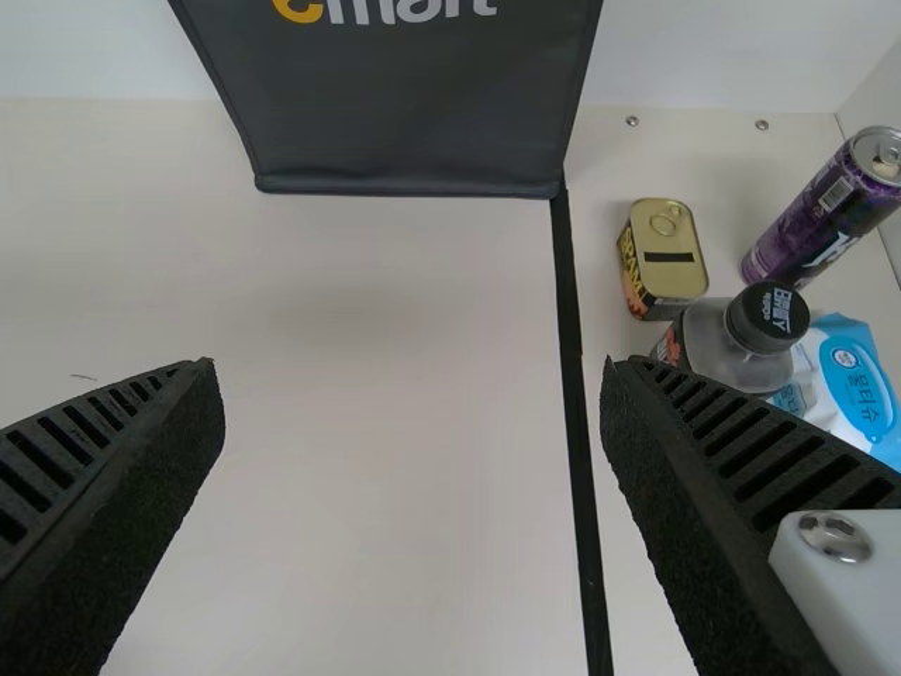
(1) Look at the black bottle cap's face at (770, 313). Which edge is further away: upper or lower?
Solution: the upper edge
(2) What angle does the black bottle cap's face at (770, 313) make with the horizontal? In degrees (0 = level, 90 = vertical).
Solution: 3 degrees
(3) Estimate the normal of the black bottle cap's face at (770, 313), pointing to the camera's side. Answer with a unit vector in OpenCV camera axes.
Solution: [0.06, -0.44, -0.90]
